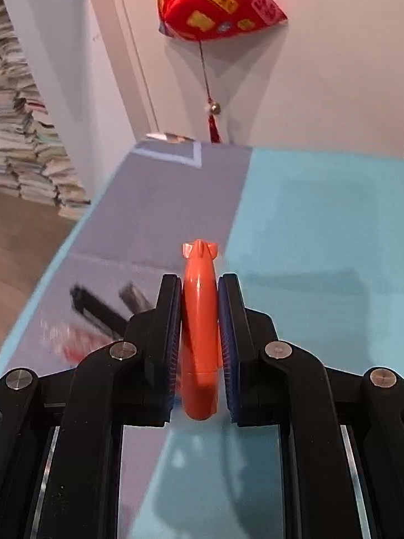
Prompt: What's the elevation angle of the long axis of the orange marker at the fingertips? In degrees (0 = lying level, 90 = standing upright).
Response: 27 degrees

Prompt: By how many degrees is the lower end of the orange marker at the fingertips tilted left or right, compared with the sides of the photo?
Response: 0 degrees

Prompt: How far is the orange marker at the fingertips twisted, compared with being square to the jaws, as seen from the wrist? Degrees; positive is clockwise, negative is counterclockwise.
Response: 0

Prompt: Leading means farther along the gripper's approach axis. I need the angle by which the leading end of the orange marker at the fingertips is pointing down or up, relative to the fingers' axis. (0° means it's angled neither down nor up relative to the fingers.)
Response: up by 57 degrees

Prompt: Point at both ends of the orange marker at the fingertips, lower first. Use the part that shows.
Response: [199, 420] and [199, 239]

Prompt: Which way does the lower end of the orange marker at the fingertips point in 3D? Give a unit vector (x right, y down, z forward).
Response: (0.00, 1.00, -0.09)

